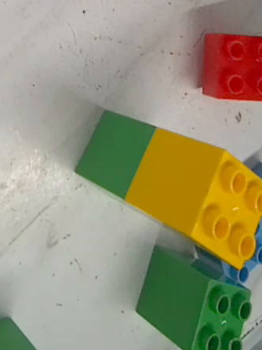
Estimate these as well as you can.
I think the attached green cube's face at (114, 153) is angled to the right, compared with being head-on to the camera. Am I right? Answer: No.
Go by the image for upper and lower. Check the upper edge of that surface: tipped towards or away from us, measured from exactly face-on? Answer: Away from us.
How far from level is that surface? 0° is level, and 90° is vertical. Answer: 88 degrees.
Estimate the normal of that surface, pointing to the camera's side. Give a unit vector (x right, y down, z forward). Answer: [-0.65, -0.38, -0.65]
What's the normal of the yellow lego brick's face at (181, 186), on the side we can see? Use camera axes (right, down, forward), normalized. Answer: [-0.63, -0.37, -0.68]
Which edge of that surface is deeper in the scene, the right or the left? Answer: The left edge.
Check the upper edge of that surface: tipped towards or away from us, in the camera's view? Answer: Away from us.
